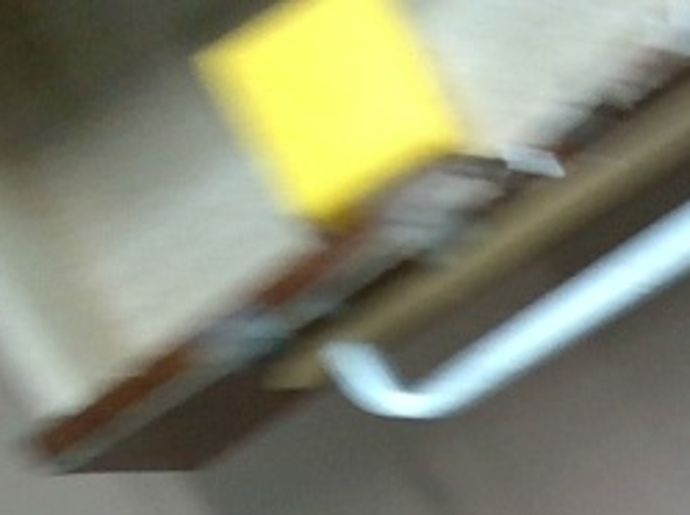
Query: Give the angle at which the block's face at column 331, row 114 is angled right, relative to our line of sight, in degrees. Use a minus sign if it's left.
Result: -22
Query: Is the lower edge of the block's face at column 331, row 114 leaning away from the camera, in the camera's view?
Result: No
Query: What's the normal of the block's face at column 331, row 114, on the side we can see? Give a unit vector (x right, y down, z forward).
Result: x=-0.37, y=-0.18, z=-0.91
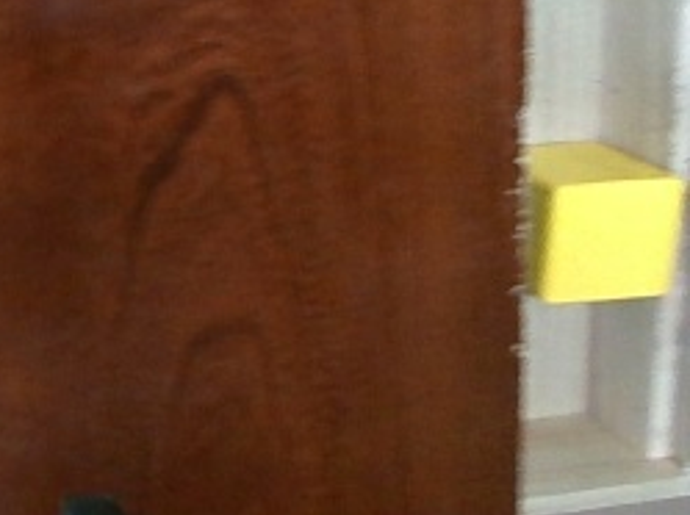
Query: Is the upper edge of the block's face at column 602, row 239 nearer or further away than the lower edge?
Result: Nearer
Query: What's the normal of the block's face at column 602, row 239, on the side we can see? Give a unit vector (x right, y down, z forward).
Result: x=0.37, y=0.37, z=-0.85
